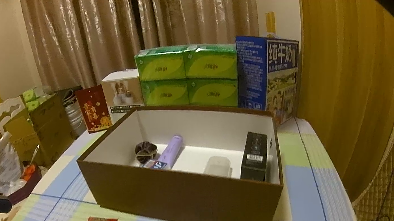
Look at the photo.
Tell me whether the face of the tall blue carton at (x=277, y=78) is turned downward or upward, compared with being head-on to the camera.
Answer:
Down.
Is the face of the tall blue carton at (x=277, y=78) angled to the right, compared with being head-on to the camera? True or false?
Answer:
True.
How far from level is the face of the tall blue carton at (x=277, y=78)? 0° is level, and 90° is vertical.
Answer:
89 degrees.
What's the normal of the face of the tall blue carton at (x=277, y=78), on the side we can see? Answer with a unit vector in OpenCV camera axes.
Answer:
[0.68, 0.23, -0.70]
